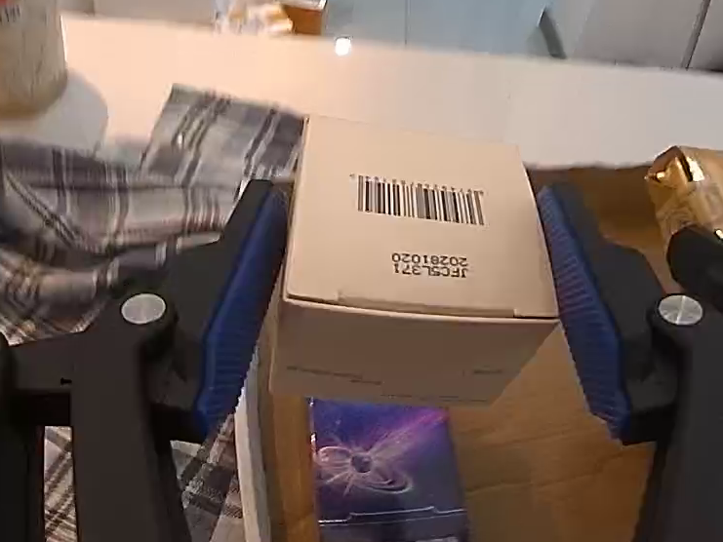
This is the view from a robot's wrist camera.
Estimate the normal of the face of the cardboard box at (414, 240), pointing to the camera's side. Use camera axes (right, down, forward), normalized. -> [0.14, -0.48, -0.87]
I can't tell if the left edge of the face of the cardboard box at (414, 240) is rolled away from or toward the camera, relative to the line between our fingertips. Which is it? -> Toward.
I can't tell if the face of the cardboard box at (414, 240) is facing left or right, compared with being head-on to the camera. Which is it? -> Right.
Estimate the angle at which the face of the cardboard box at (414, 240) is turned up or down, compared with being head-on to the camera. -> 32 degrees up.
